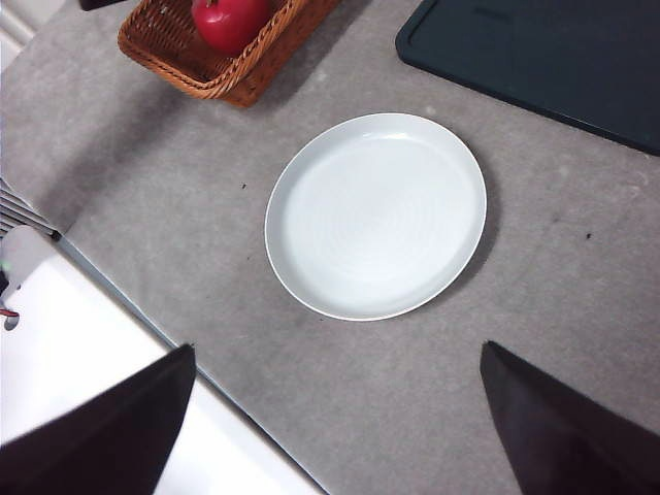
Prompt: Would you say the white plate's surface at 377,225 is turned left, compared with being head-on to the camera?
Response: yes

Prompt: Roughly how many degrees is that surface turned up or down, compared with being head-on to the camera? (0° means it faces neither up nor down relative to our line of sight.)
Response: up by 24 degrees

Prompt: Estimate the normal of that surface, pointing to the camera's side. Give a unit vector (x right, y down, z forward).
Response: (-0.33, -0.35, -0.88)

